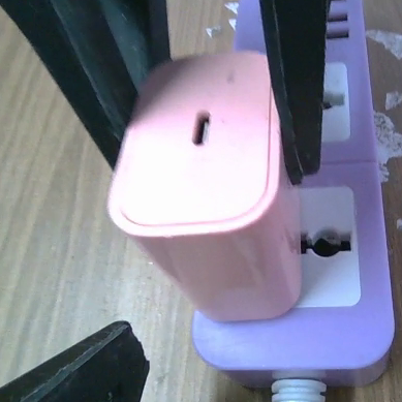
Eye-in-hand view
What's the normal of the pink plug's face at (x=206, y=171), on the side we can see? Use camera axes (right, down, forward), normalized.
(-0.28, -0.54, -0.79)
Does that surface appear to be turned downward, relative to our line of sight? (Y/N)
N
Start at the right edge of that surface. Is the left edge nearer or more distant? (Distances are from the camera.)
more distant
